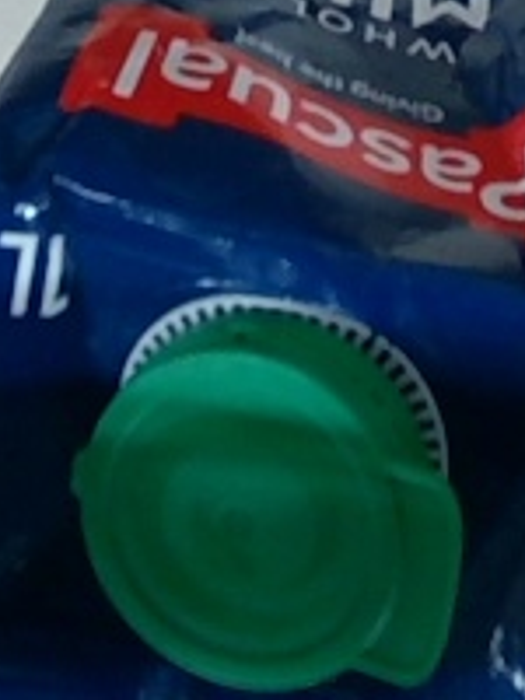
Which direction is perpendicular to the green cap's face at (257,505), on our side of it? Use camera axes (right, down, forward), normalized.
[-0.15, 0.46, -0.88]
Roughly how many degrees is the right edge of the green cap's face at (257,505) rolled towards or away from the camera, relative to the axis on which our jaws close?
6° towards
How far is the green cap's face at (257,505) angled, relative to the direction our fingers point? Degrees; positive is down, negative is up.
1
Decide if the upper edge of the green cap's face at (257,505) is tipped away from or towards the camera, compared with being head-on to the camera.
Towards
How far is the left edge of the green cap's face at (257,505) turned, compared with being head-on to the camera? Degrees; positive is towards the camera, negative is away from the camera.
-10
